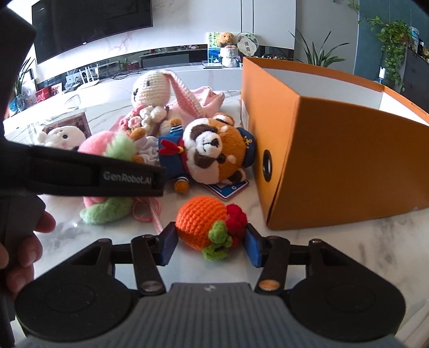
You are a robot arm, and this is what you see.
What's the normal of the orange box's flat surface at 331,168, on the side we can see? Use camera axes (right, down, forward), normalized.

x=0.00, y=0.63, z=-0.78

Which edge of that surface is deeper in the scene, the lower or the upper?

lower

